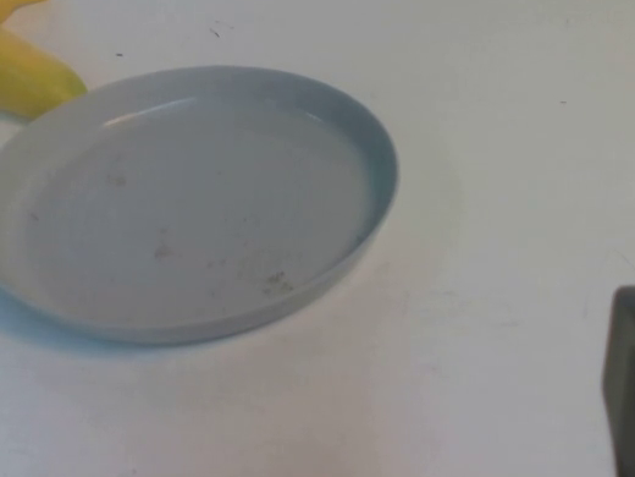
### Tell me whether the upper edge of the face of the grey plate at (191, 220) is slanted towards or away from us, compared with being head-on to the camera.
away

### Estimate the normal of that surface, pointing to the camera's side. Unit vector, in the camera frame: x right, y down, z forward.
(0.00, -0.70, -0.71)

